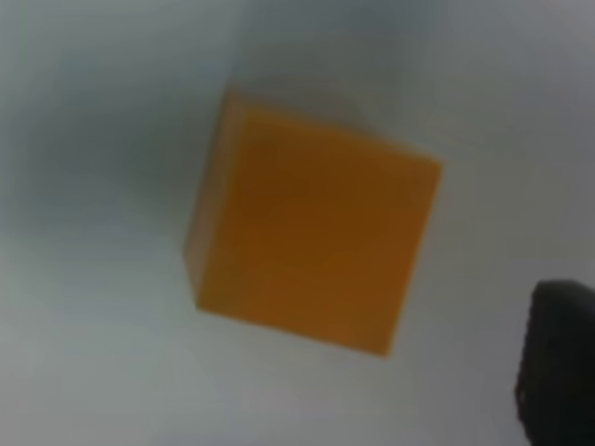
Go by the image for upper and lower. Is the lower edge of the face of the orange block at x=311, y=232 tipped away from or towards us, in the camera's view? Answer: Away
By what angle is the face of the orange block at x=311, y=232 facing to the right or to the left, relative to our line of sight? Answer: 12° right
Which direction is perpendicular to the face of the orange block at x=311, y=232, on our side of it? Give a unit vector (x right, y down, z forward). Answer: [0.18, 0.23, -0.96]
